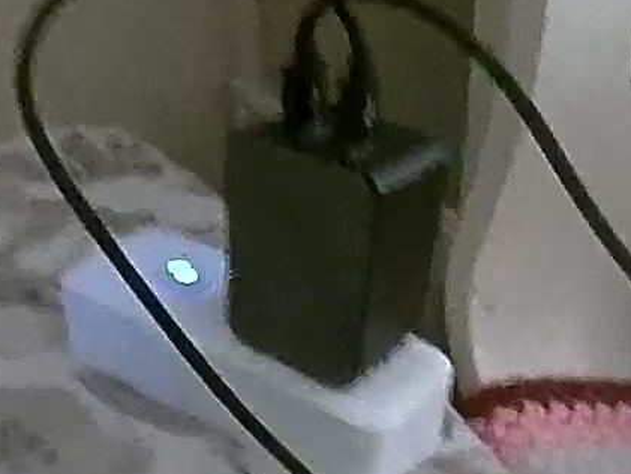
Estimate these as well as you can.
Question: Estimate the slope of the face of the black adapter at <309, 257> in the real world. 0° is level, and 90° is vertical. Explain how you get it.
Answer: Normal (right, down, forward): (-0.53, 0.37, -0.77)
Up: (0.09, -0.89, -0.44)
Result: 88°

